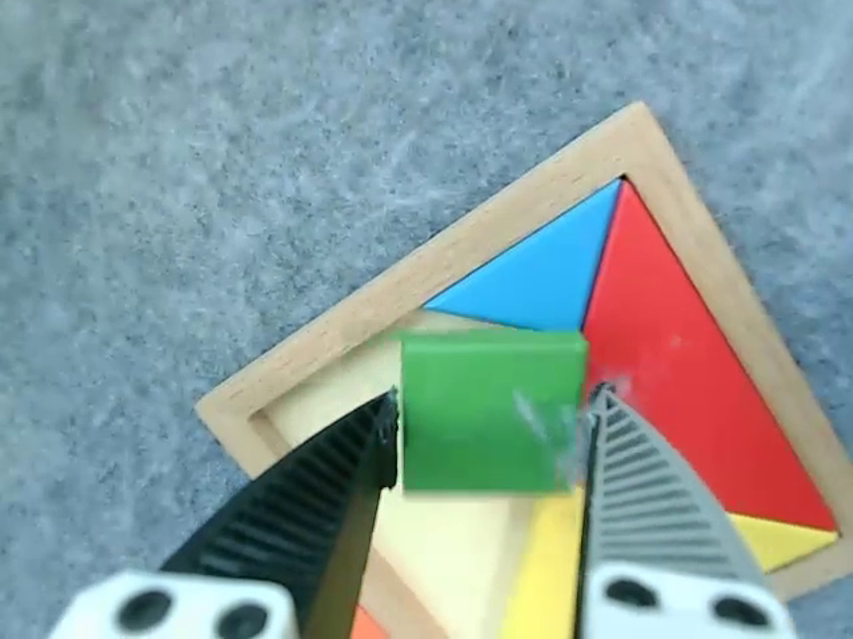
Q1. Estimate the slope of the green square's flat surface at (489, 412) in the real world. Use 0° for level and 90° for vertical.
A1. 3°

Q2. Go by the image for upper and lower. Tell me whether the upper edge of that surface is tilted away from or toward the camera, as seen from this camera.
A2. toward

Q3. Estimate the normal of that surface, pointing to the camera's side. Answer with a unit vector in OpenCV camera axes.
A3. (-0.06, 0.27, -0.96)

